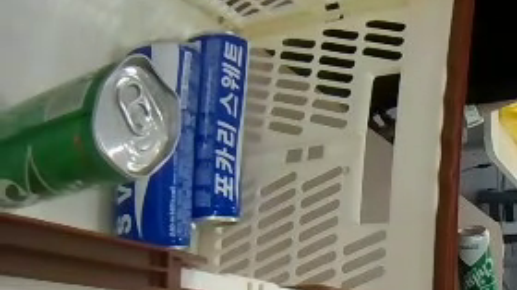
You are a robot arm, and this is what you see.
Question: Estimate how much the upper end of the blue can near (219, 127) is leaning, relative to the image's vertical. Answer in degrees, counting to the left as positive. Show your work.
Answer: Ends: upper (228, 32); lower (216, 223)
Result: -3

